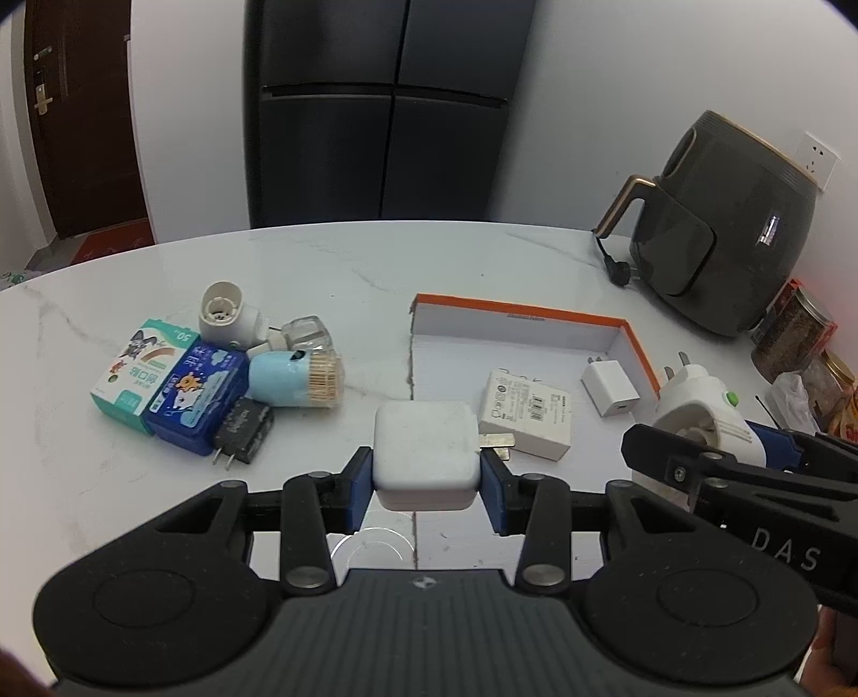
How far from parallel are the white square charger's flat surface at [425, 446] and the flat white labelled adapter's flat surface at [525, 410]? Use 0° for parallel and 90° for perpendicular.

8°.

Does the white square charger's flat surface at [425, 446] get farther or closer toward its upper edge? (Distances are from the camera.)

Farther.

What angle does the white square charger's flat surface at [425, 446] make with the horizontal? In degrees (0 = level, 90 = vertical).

8°.

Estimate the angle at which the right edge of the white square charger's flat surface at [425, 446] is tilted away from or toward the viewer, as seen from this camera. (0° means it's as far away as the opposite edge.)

0°.

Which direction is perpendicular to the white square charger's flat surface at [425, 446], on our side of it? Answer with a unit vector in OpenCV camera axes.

(0.01, -0.71, -0.70)

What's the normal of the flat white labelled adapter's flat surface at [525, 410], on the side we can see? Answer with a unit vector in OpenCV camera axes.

(0.13, -0.68, -0.72)

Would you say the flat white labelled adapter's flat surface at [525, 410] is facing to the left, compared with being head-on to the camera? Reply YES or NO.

NO

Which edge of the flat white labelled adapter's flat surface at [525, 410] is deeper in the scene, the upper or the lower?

Upper.

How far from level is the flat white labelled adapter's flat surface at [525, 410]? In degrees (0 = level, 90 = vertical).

2°.

